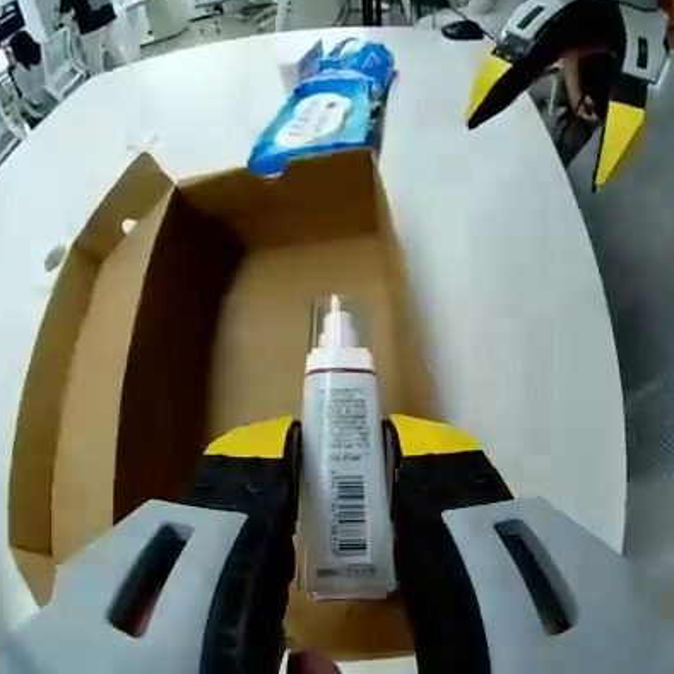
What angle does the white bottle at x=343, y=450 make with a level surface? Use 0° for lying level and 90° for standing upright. 15 deg.
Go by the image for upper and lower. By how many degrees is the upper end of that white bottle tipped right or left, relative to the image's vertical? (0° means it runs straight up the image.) Left by 3 deg.
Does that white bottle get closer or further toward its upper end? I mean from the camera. Further.
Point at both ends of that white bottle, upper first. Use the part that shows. x=335, y=296 and x=351, y=600
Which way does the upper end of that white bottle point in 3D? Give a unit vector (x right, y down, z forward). [-0.03, -0.76, 0.65]
